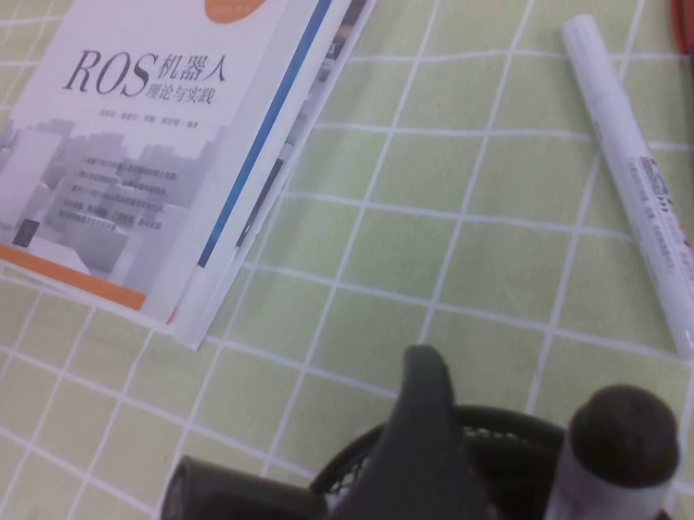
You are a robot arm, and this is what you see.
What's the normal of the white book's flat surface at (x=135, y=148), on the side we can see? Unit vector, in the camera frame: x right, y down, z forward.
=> x=-0.43, y=-0.38, z=-0.82
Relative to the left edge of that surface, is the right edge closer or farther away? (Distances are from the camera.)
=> closer
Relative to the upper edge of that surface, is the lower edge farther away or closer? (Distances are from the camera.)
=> closer
